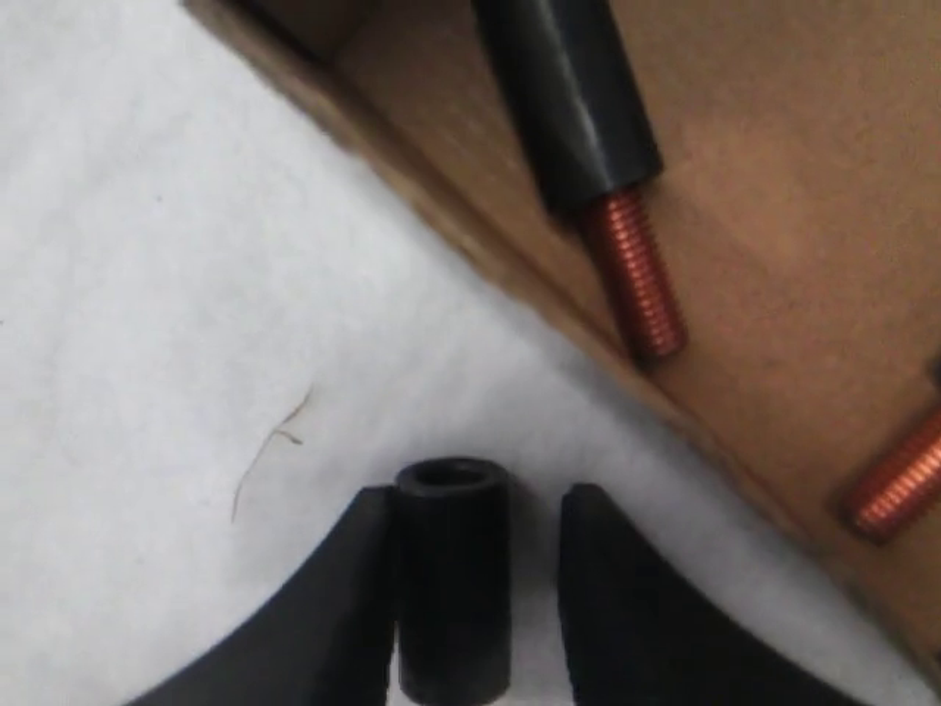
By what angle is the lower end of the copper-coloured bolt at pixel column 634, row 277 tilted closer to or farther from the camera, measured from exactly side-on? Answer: 8 degrees farther from the camera.
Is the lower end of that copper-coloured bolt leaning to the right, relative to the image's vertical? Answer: Yes.
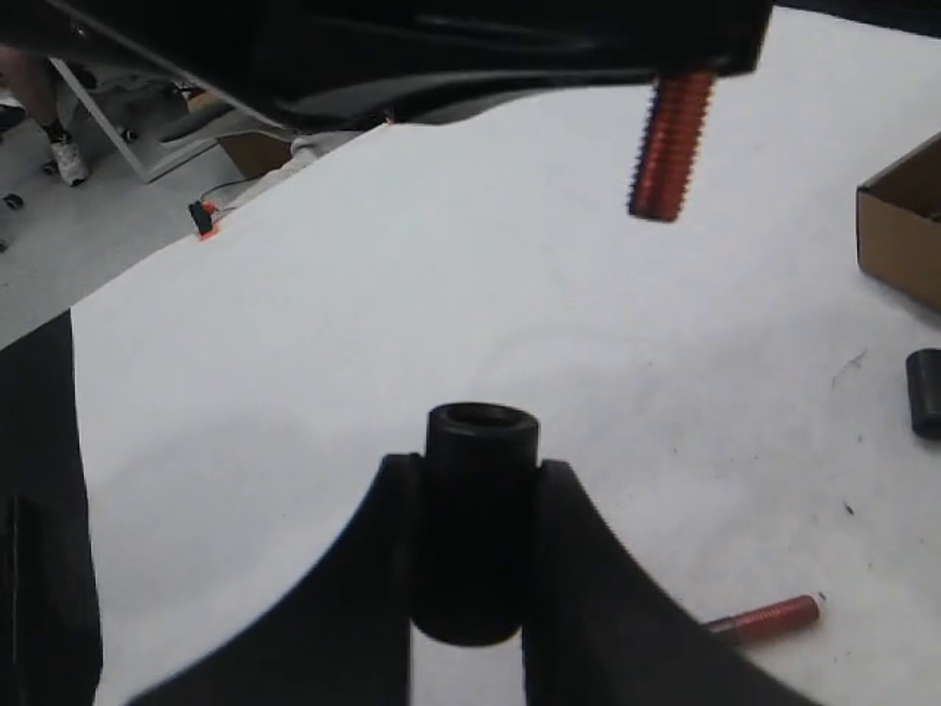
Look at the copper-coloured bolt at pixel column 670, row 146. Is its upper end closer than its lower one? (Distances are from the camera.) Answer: Yes.
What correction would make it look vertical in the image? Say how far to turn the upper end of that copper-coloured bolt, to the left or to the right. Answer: Turn it 12 degrees to the left.
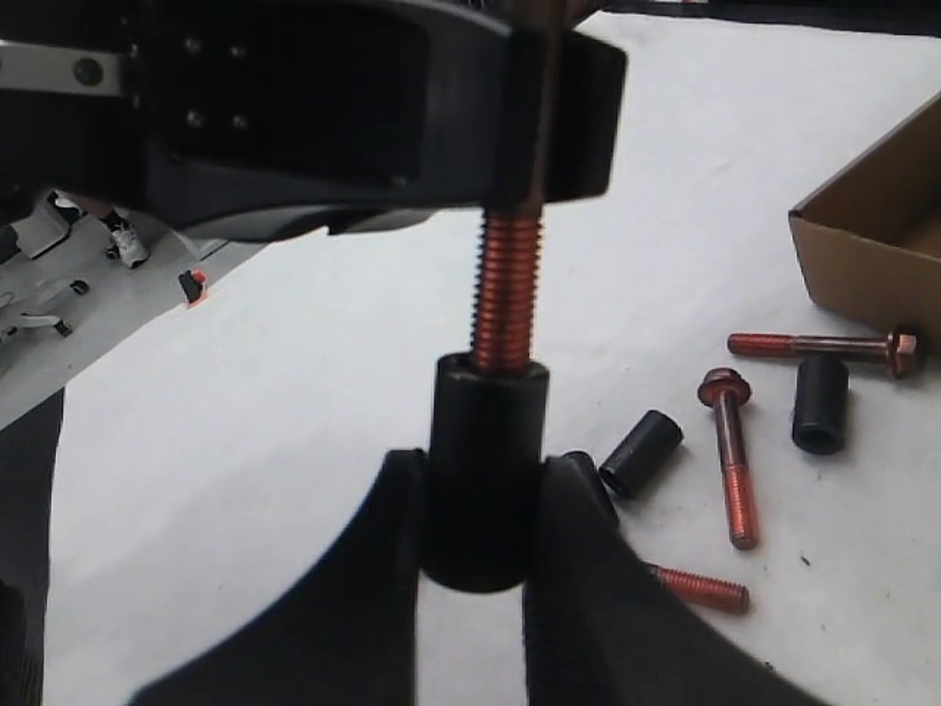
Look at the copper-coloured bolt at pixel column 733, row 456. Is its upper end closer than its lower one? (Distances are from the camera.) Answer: No.
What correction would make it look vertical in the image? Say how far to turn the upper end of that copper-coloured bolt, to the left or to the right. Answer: Turn it 9 degrees to the right.
